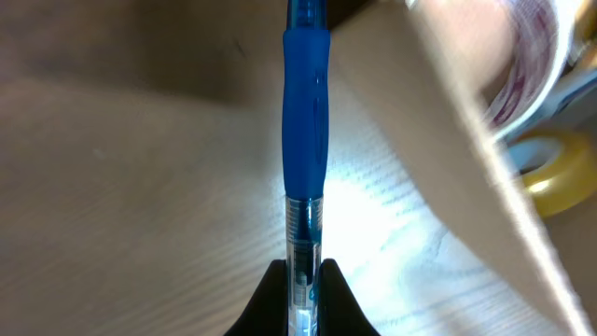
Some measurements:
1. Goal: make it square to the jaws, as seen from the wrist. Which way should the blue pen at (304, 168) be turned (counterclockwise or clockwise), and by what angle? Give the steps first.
Ends: upper (307, 0); lower (302, 335)
Axis, lower to upper (right, down, forward): (0.01, -0.96, -0.28)
Fingers: (0.01, -0.44, 0.90)
Result: 0 degrees.
